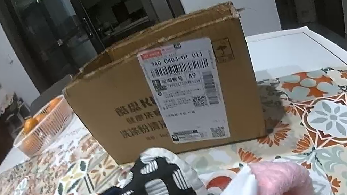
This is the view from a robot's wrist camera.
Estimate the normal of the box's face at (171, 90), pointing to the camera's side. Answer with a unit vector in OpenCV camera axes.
[-0.18, 0.54, -0.82]

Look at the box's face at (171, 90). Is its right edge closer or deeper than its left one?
closer

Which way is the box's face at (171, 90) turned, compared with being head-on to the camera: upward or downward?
downward

